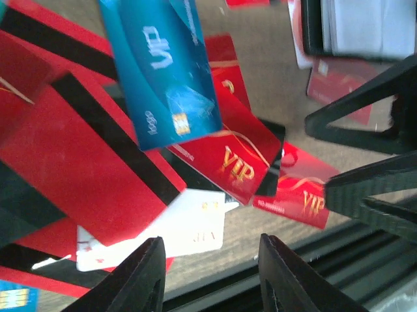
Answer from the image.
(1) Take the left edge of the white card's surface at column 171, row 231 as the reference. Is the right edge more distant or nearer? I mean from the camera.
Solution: more distant
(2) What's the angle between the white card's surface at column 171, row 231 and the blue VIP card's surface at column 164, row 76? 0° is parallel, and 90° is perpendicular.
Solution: 2°
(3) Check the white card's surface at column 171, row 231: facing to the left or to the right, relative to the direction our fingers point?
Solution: right
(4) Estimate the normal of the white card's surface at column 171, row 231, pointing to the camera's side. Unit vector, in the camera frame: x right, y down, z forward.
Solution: x=0.47, y=0.06, z=-0.88
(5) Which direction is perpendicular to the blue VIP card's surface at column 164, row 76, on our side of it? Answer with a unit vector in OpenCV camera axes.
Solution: x=0.47, y=0.03, z=-0.88
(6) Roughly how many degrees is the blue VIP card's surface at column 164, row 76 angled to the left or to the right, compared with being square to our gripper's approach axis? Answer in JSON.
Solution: {"direction": "right", "degrees": 31}
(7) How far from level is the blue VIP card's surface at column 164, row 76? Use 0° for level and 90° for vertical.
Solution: 2°
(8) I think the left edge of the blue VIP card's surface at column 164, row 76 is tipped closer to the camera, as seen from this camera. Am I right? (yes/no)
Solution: yes
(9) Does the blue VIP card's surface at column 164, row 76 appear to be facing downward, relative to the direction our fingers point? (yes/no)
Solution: no
